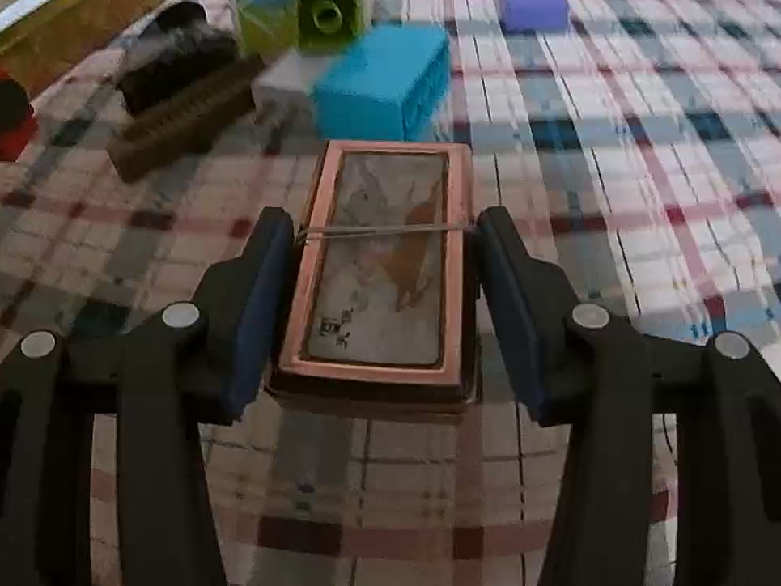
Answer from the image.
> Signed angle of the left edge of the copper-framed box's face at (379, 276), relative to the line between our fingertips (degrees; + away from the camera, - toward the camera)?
4
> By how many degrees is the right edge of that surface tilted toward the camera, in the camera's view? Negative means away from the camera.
4
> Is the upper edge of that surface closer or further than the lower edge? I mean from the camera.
Further
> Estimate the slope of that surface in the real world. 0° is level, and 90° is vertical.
3 degrees
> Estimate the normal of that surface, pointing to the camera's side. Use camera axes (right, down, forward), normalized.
x=-0.04, y=-0.50, z=-0.86
